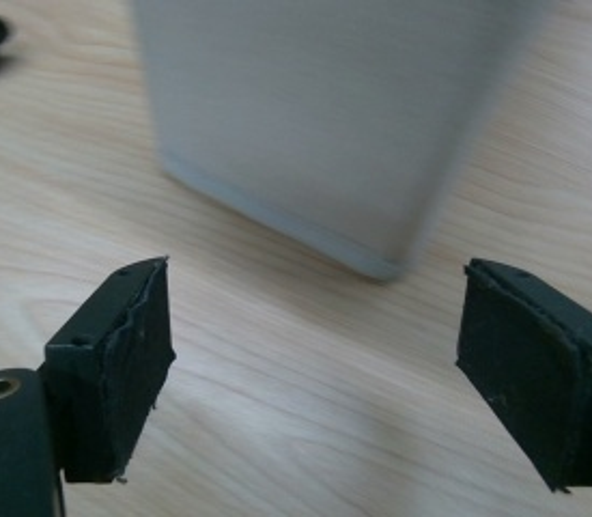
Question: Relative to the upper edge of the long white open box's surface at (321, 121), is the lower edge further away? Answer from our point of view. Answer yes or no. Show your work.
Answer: Normal (right, down, forward): (-0.46, 0.68, -0.57)
Result: yes

